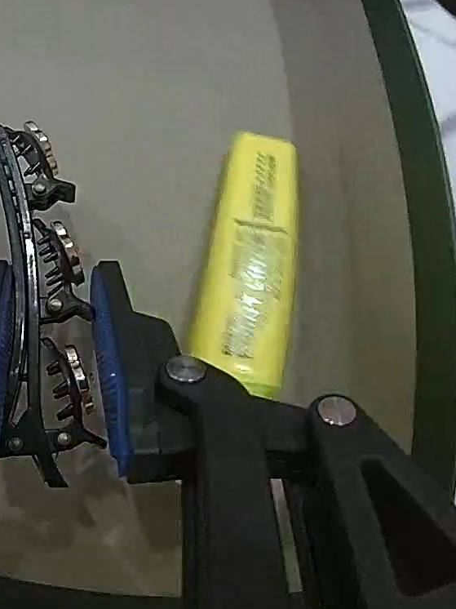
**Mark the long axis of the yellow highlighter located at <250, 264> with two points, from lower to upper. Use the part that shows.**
<234, 395> and <257, 132>

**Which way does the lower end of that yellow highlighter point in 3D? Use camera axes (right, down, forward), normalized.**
[-0.10, 0.96, -0.28]

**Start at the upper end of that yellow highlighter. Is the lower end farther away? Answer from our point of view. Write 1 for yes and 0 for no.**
0

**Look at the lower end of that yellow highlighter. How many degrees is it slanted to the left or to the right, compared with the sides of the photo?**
Left by 5 degrees.

